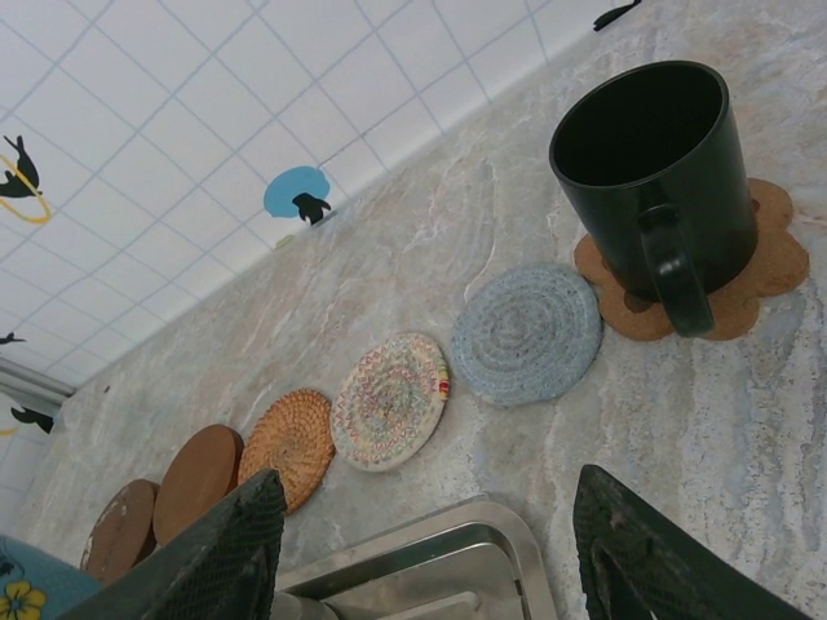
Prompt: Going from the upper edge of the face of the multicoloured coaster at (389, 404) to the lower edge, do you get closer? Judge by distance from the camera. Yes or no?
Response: Yes

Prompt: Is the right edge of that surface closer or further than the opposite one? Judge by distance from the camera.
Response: Closer

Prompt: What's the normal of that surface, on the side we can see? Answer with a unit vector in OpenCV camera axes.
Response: (-0.56, -0.53, -0.64)

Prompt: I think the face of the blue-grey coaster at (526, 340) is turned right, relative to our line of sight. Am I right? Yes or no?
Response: No

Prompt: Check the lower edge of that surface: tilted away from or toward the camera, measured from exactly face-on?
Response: Toward

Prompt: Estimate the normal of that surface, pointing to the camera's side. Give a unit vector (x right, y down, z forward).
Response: (-0.58, -0.51, -0.64)

